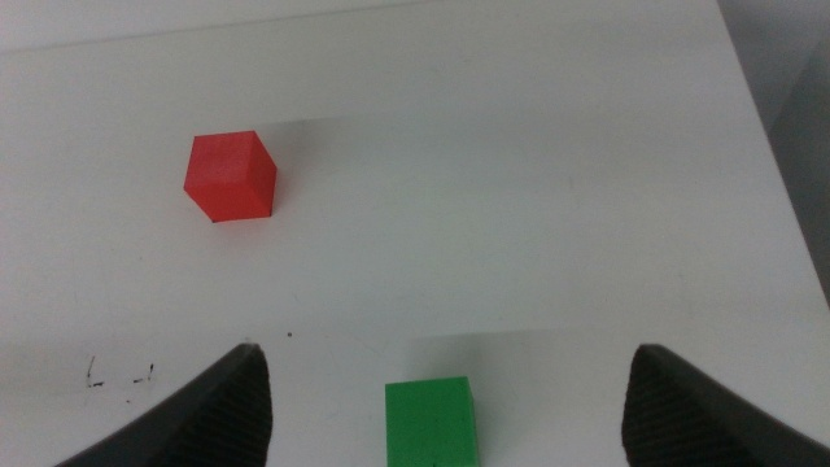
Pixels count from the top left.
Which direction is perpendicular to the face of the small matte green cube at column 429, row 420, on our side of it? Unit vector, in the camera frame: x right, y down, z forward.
x=-0.10, y=-0.48, z=-0.87
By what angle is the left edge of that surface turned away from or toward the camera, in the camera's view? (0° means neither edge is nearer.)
away by 5 deg
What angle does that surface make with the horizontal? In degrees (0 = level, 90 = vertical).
1 deg
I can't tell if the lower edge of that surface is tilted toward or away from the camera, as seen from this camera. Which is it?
toward
